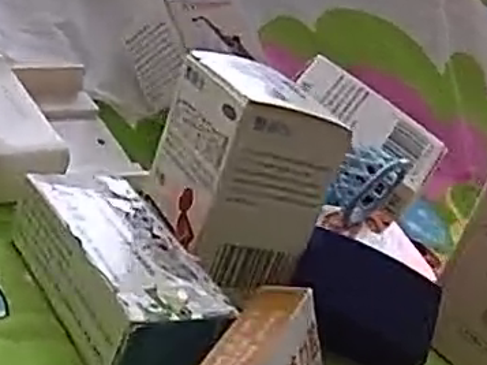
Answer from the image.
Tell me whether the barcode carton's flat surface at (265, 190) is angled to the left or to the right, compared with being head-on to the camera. right
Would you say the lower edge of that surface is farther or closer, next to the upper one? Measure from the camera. farther
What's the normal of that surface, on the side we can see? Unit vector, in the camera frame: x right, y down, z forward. (0.44, 0.45, -0.77)
